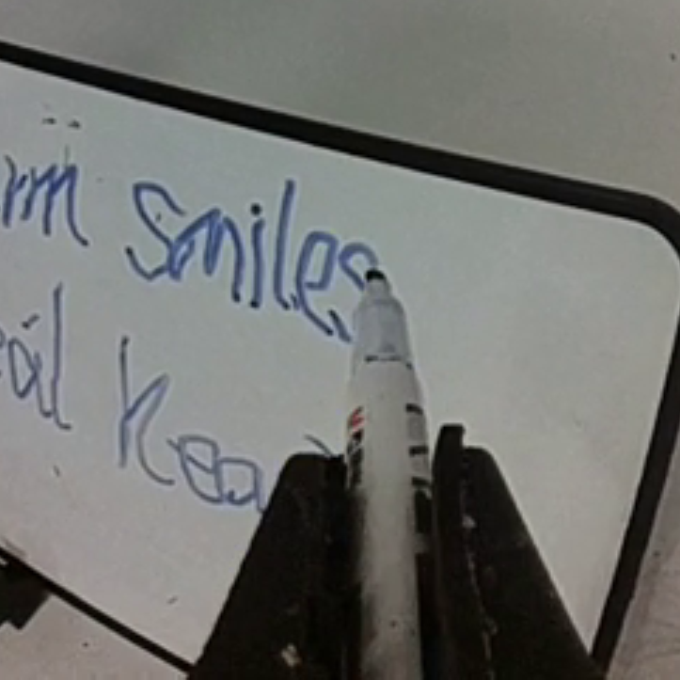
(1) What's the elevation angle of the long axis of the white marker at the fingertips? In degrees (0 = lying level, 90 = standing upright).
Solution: 31°
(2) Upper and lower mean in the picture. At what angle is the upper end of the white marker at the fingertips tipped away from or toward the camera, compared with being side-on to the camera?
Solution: away from the camera by 63°
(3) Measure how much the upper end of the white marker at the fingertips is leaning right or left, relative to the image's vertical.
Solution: left by 2°
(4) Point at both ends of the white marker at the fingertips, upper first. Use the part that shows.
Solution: (380, 272) and (396, 679)
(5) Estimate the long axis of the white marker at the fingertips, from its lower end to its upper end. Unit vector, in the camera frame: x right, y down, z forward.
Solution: [0.03, -0.40, 0.92]
